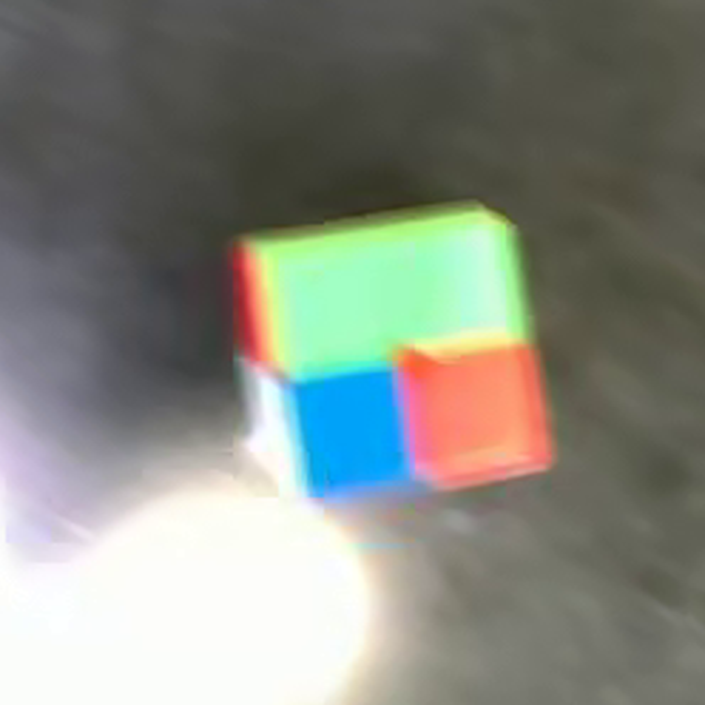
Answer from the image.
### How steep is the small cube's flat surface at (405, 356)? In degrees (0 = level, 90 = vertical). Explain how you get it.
Normal (right, down, forward): x=0.22, y=0.06, z=-0.97
Up: x=0.20, y=0.09, z=-0.98
Result: 2 degrees

